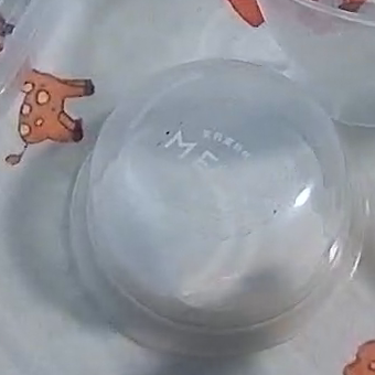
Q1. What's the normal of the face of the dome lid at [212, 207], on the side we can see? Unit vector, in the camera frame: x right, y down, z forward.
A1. [-0.02, -0.33, -0.95]

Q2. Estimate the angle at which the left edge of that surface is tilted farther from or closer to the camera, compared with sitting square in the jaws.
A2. 3° farther

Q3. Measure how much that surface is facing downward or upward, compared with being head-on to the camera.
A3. 17° up

